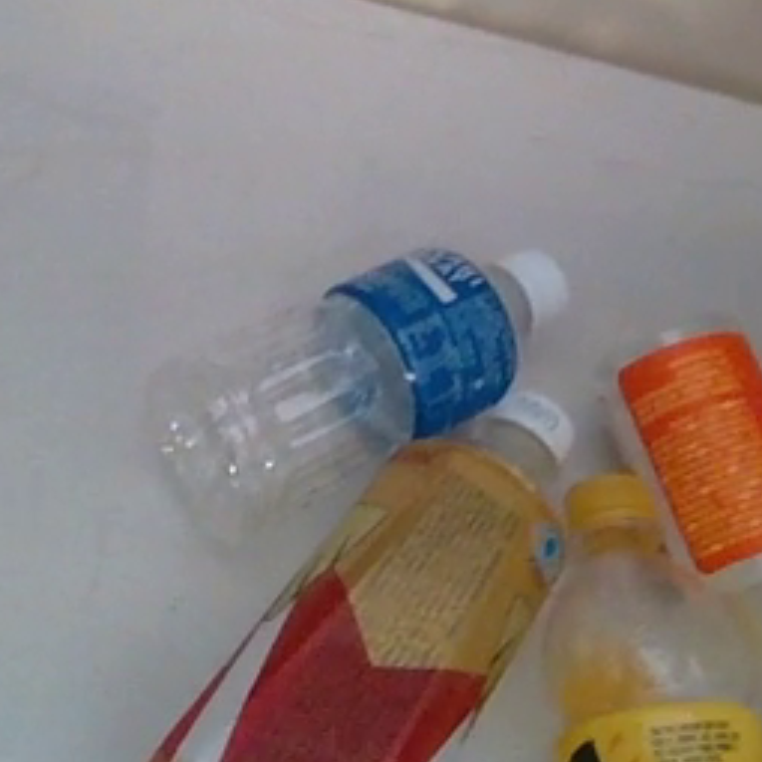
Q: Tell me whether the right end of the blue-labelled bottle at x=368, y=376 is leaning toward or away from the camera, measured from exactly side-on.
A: Away.
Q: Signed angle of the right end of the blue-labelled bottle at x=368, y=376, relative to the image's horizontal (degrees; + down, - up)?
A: -29
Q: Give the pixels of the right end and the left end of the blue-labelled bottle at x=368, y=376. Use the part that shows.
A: x=560, y=271 and x=174, y=482
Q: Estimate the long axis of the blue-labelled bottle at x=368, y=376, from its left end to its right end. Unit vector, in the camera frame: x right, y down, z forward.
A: x=0.79, y=-0.43, z=0.44
